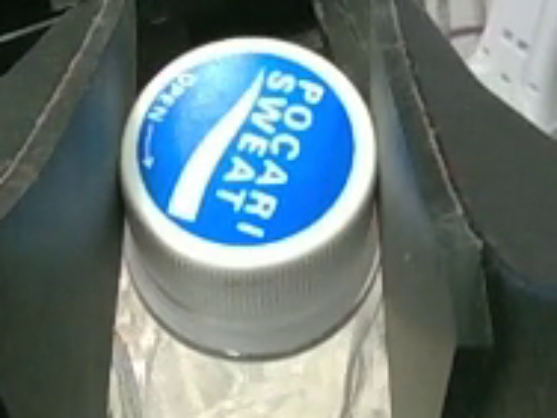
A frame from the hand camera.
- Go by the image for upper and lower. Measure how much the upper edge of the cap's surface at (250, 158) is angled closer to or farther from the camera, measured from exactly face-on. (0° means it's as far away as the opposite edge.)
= Farther from the camera by 26°
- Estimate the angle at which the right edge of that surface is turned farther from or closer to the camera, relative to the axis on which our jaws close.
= 0°
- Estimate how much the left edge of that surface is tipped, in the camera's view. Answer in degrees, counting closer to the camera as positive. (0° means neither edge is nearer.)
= -3
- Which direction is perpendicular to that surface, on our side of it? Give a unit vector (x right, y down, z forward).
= (-0.03, -0.41, -0.91)
